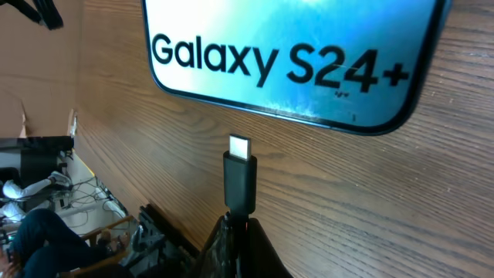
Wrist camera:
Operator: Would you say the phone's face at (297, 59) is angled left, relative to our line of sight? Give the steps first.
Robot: Normal (right, down, forward): [-0.46, 0.30, -0.83]
Result: yes
